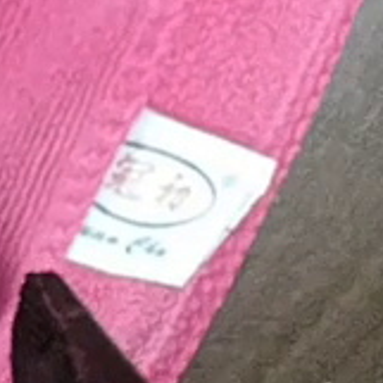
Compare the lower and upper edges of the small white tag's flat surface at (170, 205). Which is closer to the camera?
The upper edge
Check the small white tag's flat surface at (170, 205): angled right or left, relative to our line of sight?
Right
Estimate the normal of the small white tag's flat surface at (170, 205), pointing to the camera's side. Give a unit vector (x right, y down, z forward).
(0.41, 0.54, -0.74)
